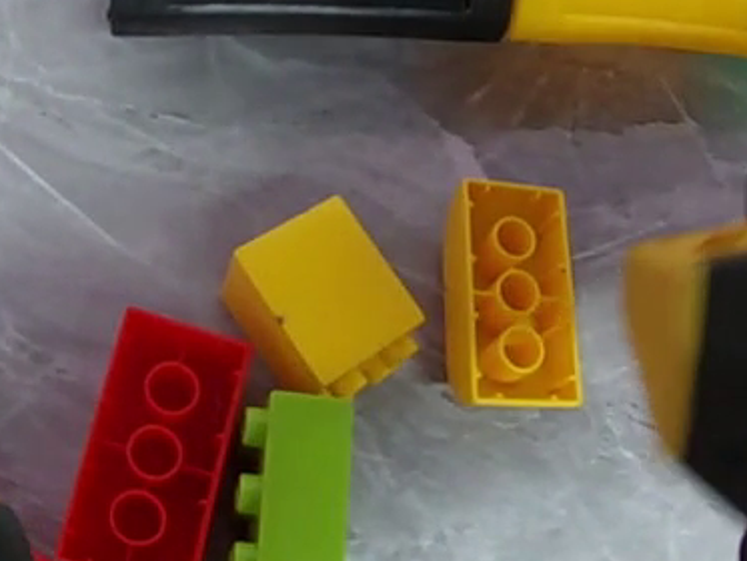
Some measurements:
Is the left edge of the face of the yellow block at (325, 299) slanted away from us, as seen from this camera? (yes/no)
No
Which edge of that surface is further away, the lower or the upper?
The upper edge
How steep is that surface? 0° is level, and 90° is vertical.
0 deg
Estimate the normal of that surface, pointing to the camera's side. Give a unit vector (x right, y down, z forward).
x=0.27, y=-0.34, z=-0.90
